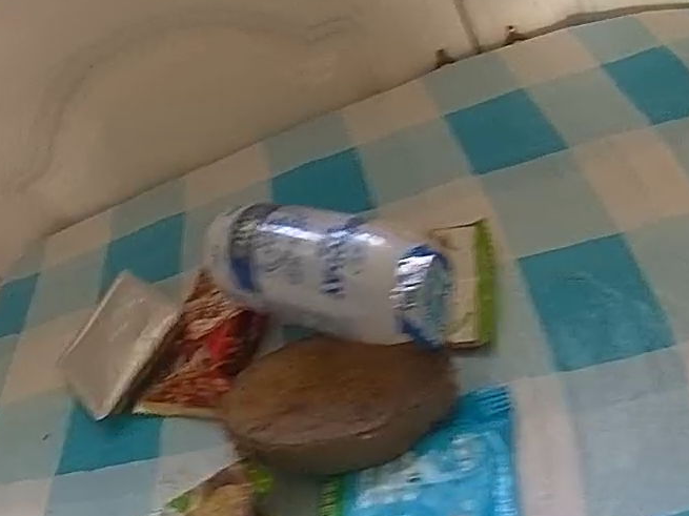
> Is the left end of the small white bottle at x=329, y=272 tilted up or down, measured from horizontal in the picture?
Up
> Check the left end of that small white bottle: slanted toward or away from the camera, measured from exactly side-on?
Away from the camera
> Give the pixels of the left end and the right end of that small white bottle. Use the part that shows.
x=205, y=245 and x=449, y=306
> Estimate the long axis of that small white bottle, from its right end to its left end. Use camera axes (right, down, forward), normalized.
x=-0.86, y=-0.15, z=0.49
